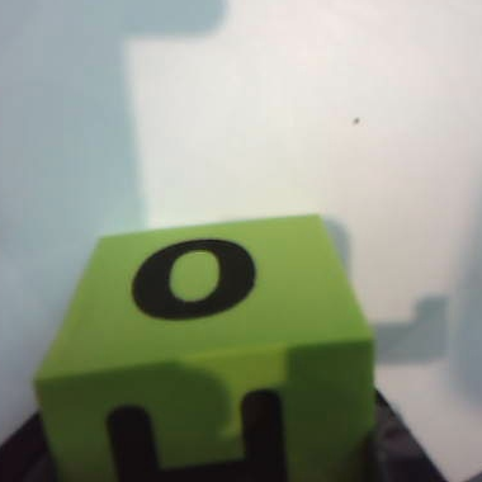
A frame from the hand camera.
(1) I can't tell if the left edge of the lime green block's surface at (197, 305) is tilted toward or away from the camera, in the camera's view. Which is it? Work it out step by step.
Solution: Normal (right, down, forward): [-0.09, -0.91, -0.40]
Result: Away from the camera.
